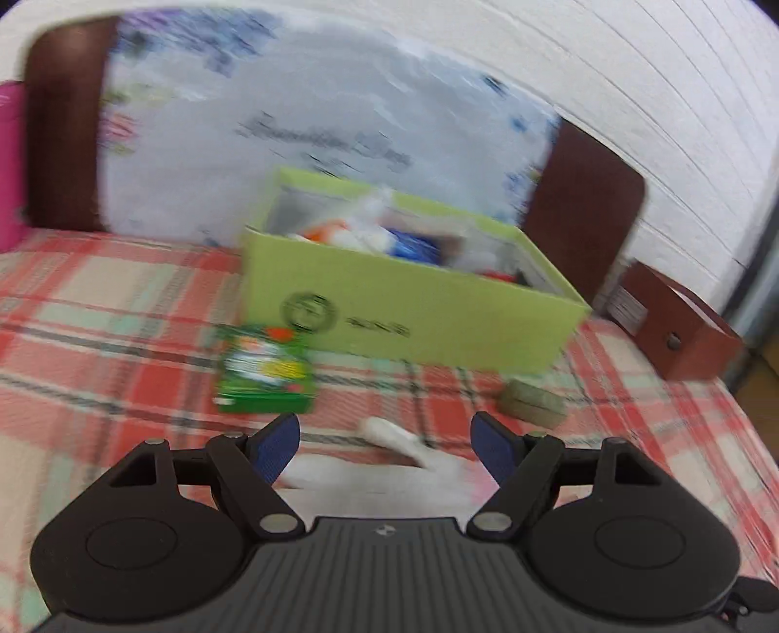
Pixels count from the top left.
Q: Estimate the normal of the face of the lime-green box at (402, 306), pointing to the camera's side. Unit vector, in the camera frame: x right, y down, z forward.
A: (0.13, 0.63, -0.77)
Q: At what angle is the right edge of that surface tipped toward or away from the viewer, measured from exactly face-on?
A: 11° away from the viewer
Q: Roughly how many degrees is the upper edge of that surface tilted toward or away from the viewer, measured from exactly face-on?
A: 38° toward the viewer
